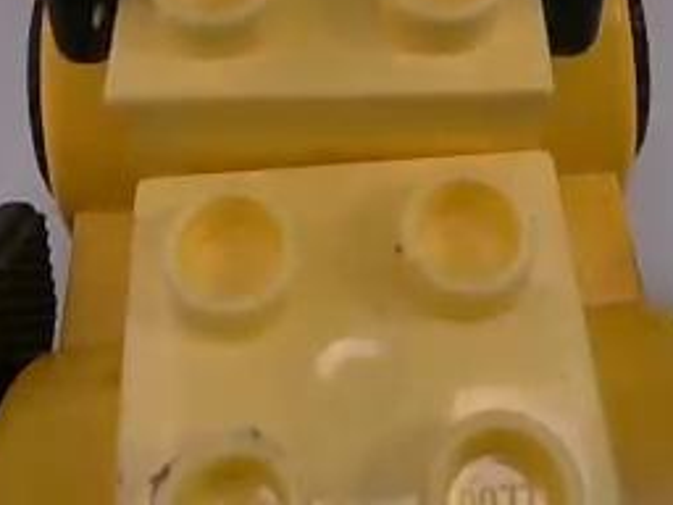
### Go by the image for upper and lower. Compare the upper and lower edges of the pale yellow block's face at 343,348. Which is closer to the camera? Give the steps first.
Normal (right, down, forward): [-0.01, -0.36, -0.93]
Result: the lower edge

